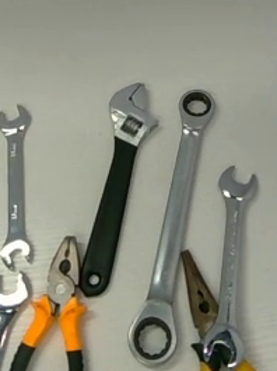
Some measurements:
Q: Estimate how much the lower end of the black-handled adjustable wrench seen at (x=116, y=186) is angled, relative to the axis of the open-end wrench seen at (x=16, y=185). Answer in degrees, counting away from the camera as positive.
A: 4
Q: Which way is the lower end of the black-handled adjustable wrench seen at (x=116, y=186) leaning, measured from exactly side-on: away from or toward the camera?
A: toward
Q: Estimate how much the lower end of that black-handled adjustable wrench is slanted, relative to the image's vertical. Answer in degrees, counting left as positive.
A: 13
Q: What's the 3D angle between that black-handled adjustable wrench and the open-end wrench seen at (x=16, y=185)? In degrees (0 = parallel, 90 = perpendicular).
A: 19°
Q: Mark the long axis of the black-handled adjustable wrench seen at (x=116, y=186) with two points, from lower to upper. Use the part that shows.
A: (x=91, y=297) and (x=139, y=83)
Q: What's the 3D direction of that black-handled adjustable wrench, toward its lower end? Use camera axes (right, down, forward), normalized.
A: [-0.19, 0.92, -0.33]
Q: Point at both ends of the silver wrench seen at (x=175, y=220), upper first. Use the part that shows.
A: (x=200, y=90) and (x=146, y=364)
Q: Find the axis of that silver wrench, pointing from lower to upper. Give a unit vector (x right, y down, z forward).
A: [0.23, -0.91, 0.35]
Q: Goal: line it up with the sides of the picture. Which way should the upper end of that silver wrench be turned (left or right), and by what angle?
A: turn it left by 11°
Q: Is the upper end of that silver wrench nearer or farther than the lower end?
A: farther
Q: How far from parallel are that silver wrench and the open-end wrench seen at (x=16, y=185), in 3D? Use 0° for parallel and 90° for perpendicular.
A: 21°
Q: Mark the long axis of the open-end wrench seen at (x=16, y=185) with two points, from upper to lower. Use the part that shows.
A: (x=15, y=105) and (x=16, y=269)
